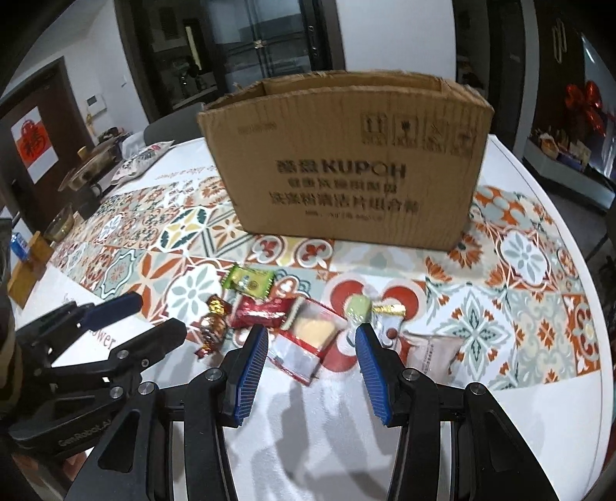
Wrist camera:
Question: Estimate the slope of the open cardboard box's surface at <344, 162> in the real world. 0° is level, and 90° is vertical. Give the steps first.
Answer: Normal (right, down, forward): (-0.25, 0.76, -0.60)
Up: (-0.16, -0.67, -0.73)
Result: 88 degrees.

